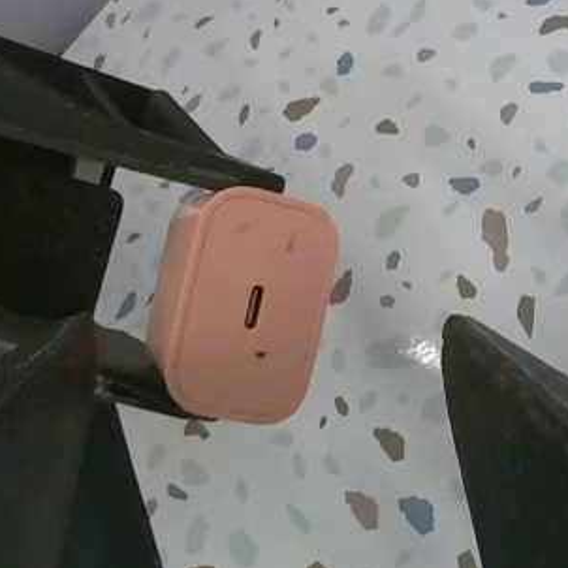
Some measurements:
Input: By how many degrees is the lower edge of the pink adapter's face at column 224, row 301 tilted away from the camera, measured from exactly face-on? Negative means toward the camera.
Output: 4
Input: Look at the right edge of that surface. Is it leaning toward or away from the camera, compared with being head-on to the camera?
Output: Away from the camera
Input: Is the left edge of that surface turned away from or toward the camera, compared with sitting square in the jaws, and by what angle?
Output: Toward the camera by 14°
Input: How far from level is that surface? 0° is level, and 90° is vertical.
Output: 57°
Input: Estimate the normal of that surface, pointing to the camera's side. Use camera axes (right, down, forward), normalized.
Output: x=0.25, y=0.05, z=-0.97
